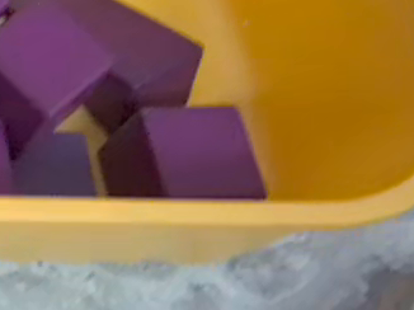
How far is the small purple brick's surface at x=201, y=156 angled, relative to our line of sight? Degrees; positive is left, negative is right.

-30

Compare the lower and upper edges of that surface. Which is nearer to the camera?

the lower edge

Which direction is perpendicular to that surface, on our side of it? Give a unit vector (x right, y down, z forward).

[0.46, -0.43, -0.78]

